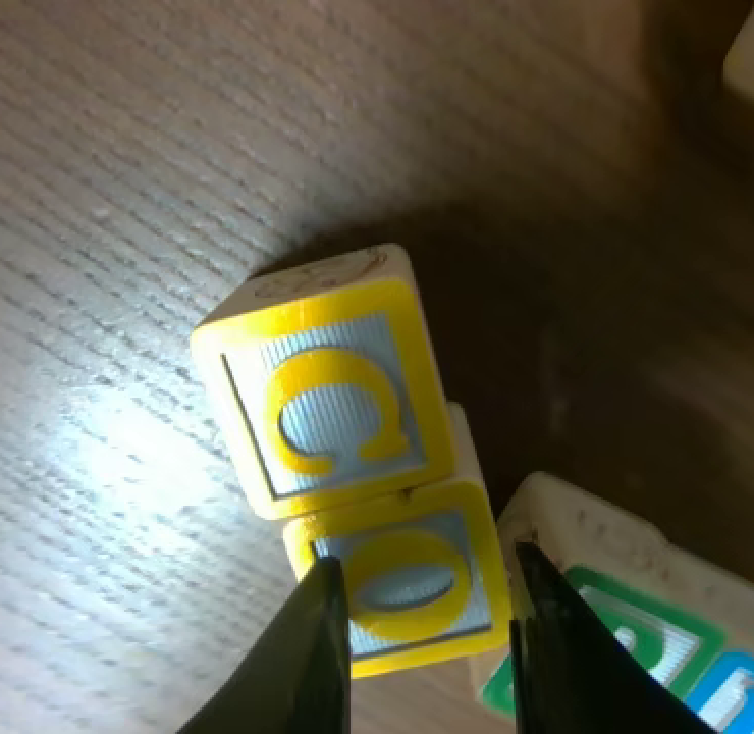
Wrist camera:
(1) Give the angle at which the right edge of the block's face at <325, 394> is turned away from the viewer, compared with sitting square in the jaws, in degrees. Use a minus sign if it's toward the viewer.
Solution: 1
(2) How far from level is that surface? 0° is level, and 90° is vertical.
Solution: 2 deg
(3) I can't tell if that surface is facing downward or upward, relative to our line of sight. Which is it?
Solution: downward
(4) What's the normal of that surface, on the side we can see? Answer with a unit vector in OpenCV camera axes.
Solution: [-0.03, 0.27, -0.96]
